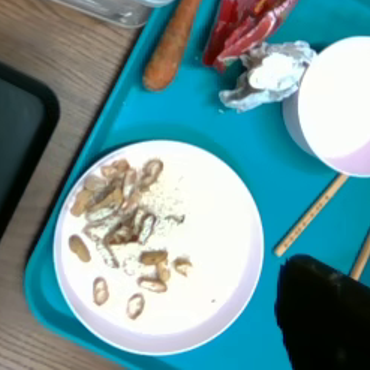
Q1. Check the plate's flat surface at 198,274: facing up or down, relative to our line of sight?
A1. down

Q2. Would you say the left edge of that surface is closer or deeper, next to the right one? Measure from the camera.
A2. closer

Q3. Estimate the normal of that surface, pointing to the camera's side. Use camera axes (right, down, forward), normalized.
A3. x=0.32, y=0.18, z=-0.93

